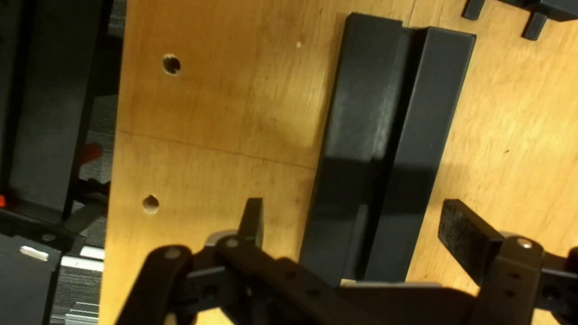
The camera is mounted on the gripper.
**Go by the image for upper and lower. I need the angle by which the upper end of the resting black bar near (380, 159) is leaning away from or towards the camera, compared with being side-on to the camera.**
towards the camera by 13 degrees

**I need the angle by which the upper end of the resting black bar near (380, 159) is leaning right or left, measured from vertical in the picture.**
right by 14 degrees

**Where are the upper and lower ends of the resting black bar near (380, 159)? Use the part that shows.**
(414, 20) and (348, 290)

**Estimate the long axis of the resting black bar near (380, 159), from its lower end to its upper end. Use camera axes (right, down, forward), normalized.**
[0.16, -0.95, -0.25]

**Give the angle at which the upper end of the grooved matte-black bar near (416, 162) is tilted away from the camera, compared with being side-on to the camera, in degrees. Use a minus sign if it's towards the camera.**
-11

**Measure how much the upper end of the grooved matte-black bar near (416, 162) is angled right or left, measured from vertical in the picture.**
right by 16 degrees

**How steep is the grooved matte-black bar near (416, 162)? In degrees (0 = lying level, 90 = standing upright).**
0 degrees

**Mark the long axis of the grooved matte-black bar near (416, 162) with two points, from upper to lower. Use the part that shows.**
(455, 30) and (381, 285)

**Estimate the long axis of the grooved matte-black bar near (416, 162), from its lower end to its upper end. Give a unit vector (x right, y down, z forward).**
[0.18, -0.95, -0.25]

